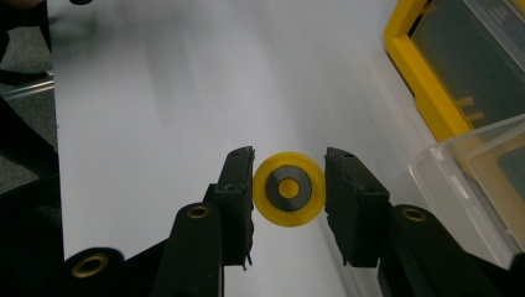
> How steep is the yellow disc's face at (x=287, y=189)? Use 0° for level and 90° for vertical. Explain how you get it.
Normal (right, down, forward): (-0.09, -0.06, -0.99)
Up: (-0.03, -0.37, -0.93)
Result: 18 deg
